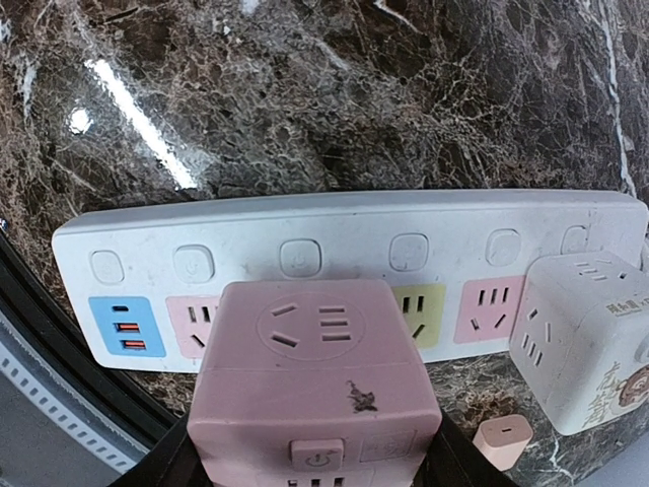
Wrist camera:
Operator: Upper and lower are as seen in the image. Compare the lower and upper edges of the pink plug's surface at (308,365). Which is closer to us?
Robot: The lower edge
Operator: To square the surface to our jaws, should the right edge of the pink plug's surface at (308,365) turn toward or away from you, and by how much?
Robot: Turn it 1° toward me
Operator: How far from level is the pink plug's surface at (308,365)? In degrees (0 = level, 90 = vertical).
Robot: 84°
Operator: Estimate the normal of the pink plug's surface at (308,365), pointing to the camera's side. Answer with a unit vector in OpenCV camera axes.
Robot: [0.01, -0.89, -0.46]
